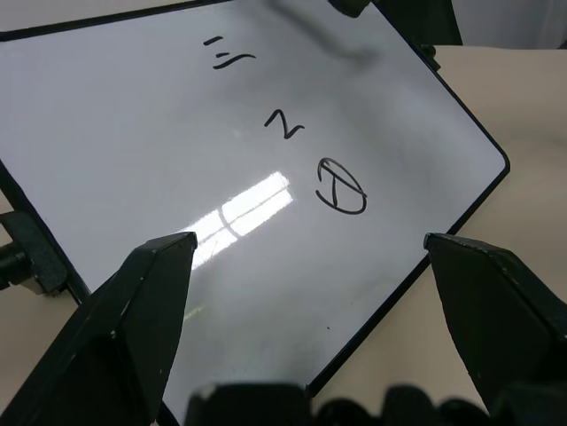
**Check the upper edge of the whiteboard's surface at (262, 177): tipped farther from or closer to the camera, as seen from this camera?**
farther from the camera

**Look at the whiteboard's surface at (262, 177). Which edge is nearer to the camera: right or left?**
the left edge

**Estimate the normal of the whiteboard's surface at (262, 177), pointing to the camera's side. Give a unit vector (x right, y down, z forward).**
(0.38, -0.39, -0.84)

